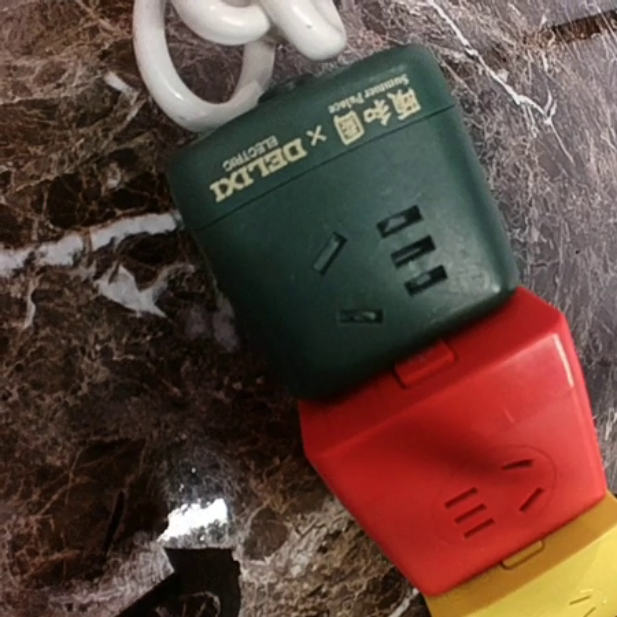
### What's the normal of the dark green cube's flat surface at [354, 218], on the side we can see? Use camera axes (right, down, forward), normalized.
[0.07, 0.30, -0.95]

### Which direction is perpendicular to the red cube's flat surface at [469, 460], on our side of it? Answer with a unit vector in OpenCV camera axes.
[0.03, 0.30, -0.95]

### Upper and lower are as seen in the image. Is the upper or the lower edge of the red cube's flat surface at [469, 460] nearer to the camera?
upper

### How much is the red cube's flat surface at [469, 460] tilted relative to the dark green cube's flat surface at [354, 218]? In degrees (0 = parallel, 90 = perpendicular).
2°

